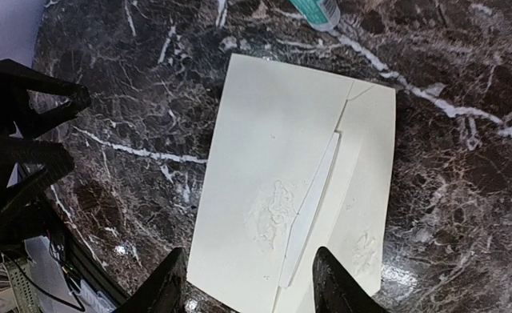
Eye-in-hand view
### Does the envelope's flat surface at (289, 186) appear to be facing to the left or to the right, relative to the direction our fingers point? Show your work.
Normal (right, down, forward): (-0.44, 0.12, -0.89)
Fingers: (-0.02, -0.54, 0.84)
Result: to the left

